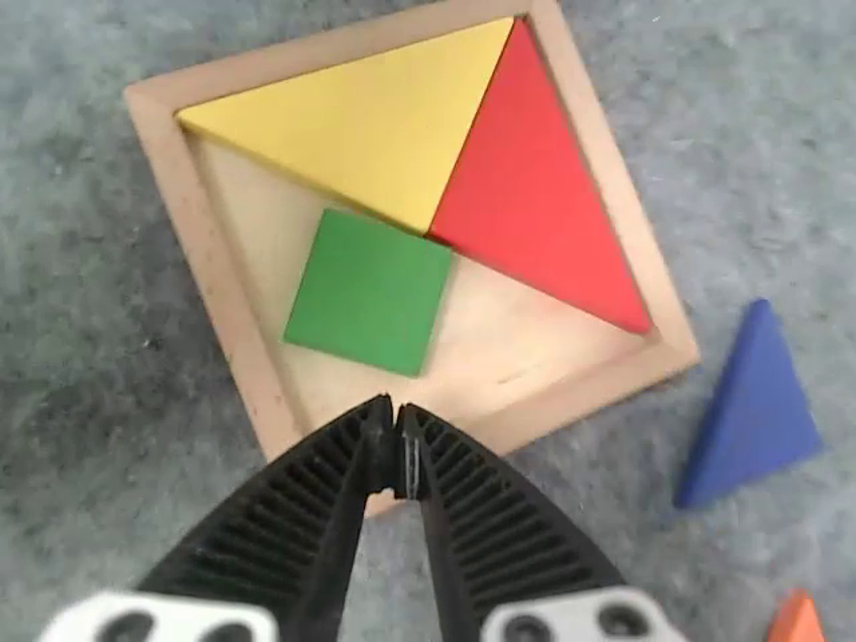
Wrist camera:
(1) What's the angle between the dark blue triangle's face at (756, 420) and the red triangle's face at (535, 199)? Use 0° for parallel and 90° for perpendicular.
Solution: 3°.
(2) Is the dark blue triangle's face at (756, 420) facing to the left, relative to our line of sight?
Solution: No.
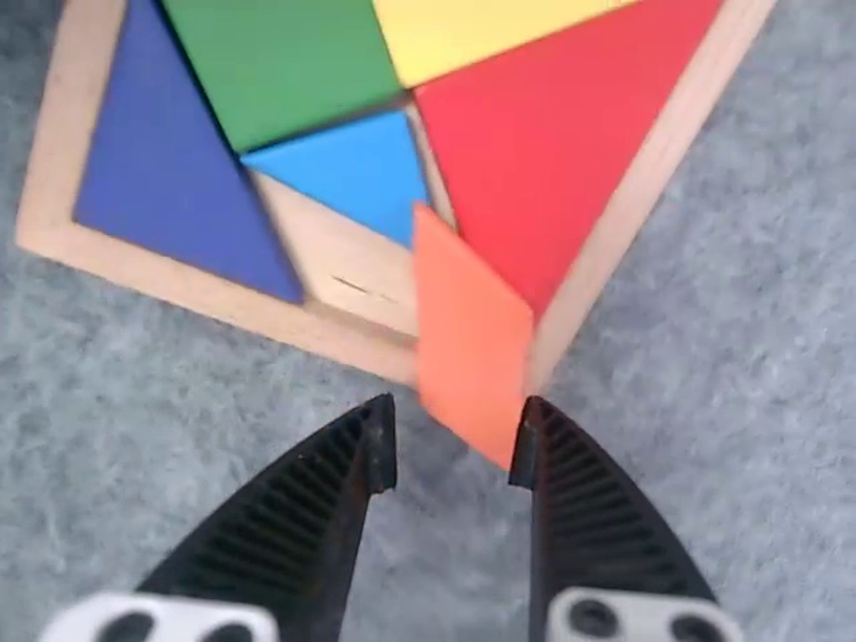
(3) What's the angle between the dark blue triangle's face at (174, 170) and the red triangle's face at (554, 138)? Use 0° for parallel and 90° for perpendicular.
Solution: 2°.
